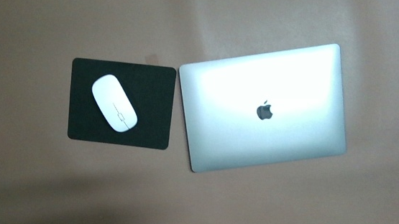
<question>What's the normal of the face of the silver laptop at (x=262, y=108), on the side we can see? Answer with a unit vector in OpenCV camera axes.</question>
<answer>[0.06, -0.01, -1.00]</answer>
